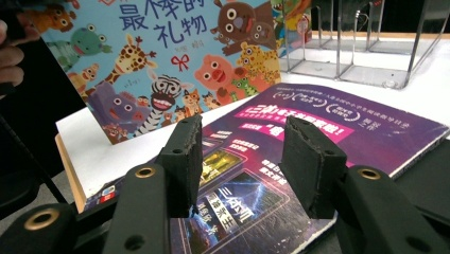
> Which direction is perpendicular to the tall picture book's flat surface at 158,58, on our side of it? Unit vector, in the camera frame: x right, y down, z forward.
[0.24, 0.47, -0.85]
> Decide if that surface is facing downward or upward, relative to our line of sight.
Down
